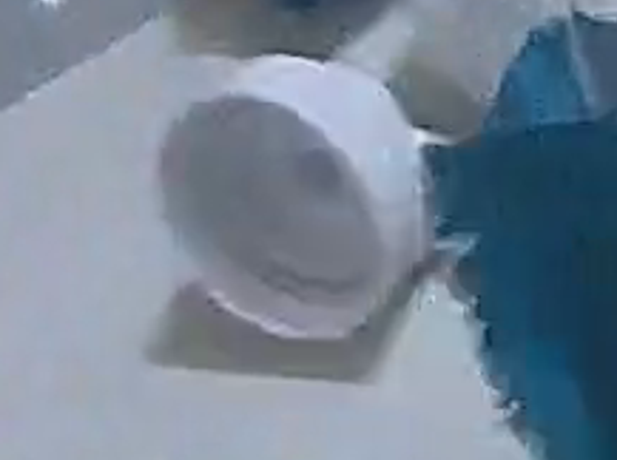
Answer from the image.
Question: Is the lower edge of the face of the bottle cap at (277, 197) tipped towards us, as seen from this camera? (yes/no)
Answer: no

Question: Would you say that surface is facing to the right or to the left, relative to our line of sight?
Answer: left

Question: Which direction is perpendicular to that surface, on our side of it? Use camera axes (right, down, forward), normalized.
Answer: (-0.27, 0.62, -0.73)

